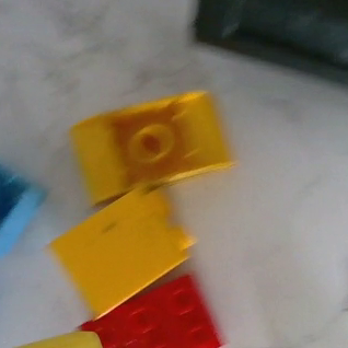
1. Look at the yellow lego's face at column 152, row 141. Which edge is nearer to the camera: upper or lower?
the lower edge
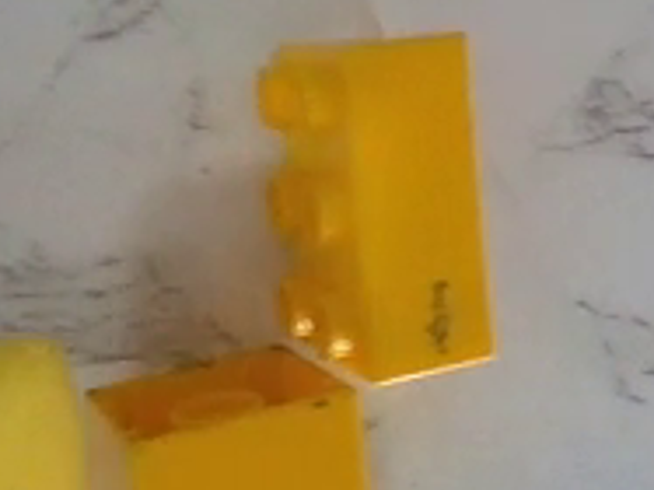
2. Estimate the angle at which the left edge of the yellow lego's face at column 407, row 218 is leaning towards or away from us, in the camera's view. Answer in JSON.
{"direction": "towards", "degrees": 23}
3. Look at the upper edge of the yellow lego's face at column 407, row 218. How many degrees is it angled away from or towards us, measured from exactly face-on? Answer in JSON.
{"direction": "towards", "degrees": 7}
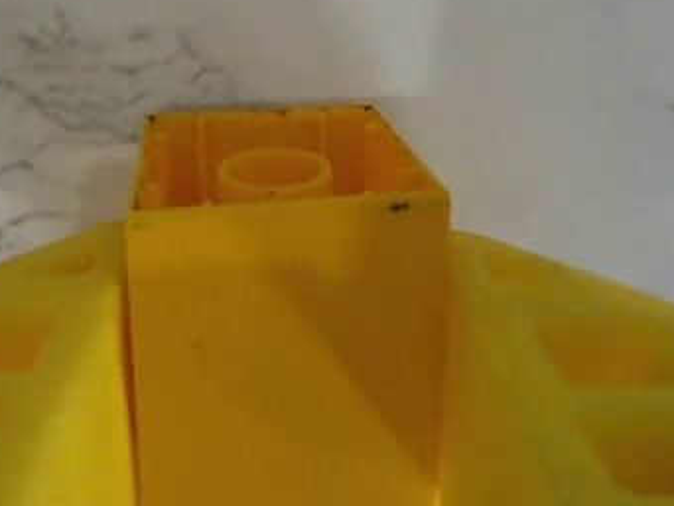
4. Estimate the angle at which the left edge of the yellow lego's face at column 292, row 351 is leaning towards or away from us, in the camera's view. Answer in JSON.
{"direction": "towards", "degrees": 10}
